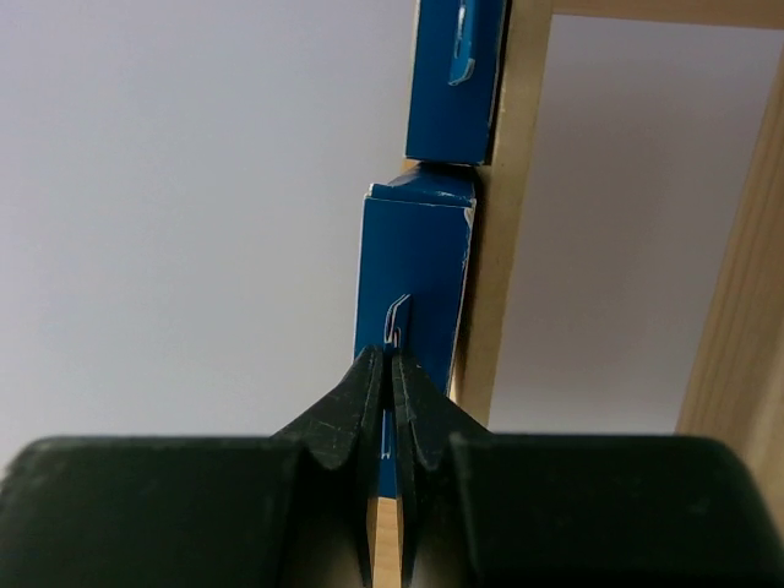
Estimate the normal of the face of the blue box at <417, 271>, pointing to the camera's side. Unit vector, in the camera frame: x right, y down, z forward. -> x=-0.11, y=0.24, z=-0.96
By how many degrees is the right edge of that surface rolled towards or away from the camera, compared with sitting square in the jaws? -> towards by 7°
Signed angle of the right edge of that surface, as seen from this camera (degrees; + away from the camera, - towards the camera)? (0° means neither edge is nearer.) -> -4
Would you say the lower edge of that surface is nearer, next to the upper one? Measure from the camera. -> no
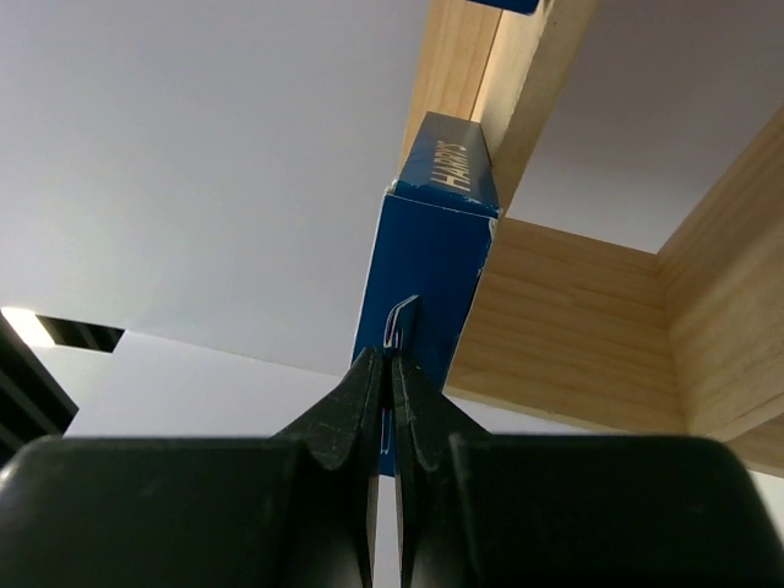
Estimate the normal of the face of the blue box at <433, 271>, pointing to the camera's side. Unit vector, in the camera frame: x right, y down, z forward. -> x=-0.16, y=0.37, z=-0.92
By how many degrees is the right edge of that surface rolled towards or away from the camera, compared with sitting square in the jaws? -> towards by 10°
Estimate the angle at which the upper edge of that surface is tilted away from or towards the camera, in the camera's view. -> towards by 19°
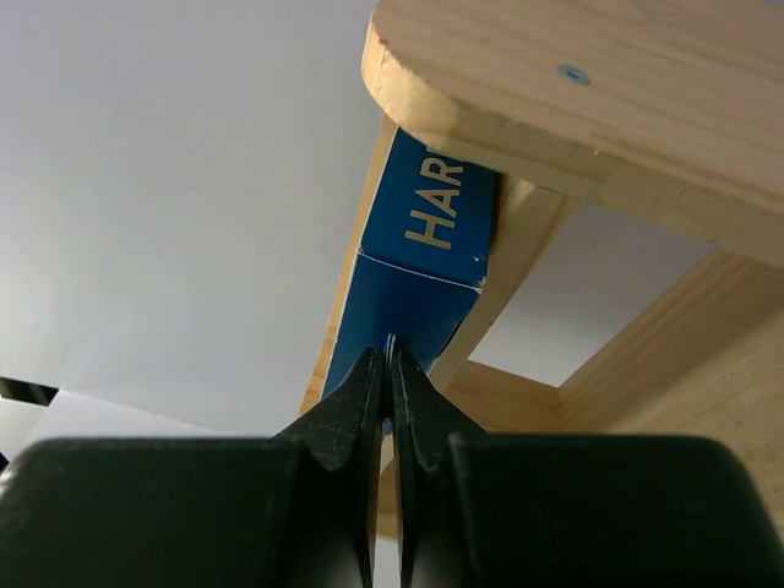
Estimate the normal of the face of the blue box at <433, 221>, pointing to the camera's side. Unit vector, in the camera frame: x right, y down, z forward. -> x=0.19, y=-0.60, z=-0.78
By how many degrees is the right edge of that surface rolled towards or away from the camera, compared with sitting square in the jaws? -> away by 10°
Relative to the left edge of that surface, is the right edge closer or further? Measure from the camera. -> further
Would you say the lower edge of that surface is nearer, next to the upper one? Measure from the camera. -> yes
